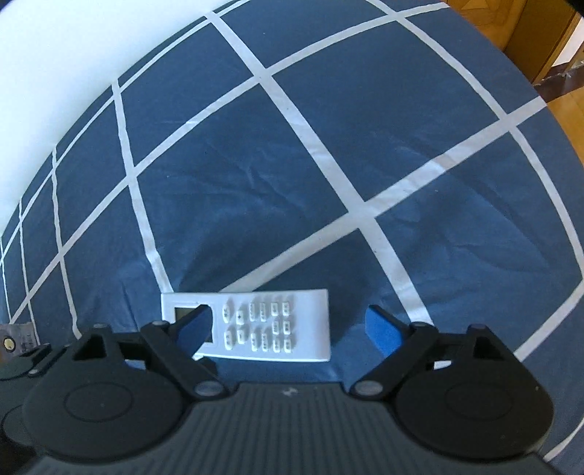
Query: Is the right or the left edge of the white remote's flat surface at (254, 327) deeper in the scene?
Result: The left edge.
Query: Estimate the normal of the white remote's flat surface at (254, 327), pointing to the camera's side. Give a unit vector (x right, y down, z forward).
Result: (-0.23, -0.13, -0.96)
